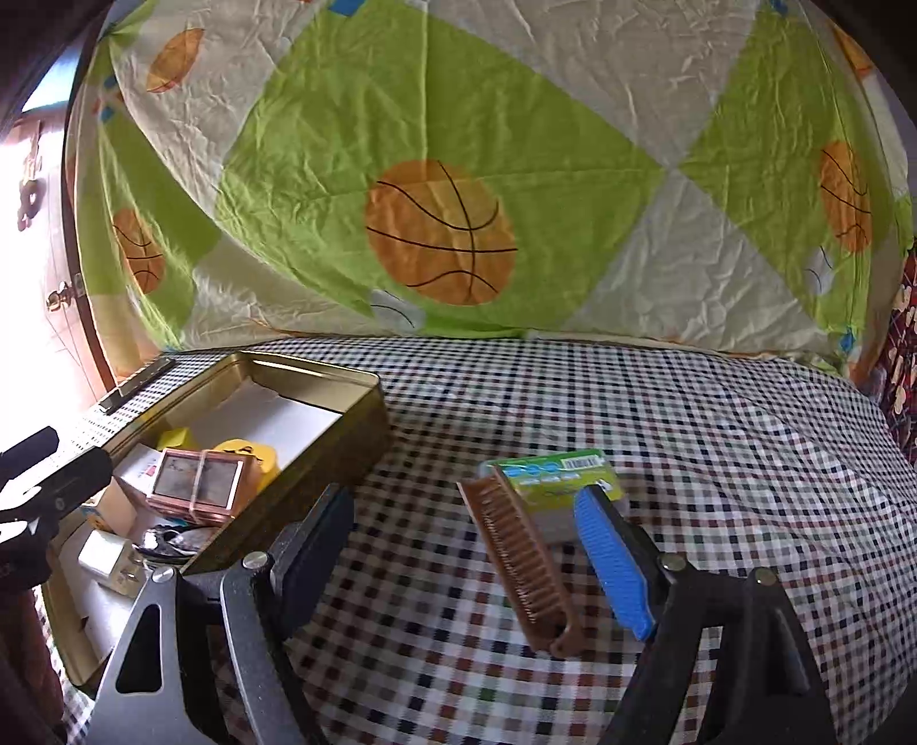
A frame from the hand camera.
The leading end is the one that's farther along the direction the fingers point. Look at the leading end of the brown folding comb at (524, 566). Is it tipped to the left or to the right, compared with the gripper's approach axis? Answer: Left
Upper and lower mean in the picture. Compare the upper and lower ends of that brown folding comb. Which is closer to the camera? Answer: Lower
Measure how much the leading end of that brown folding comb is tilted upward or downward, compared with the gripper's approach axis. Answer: Up by 34 degrees
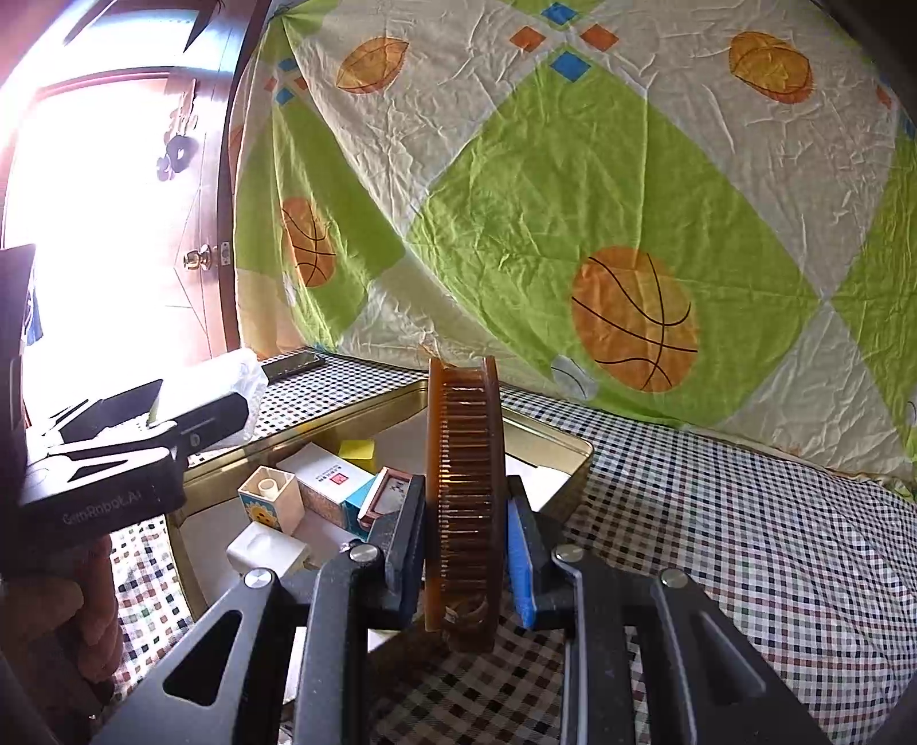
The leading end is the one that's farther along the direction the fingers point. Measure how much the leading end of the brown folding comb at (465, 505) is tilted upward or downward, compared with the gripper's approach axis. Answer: Up by 56 degrees
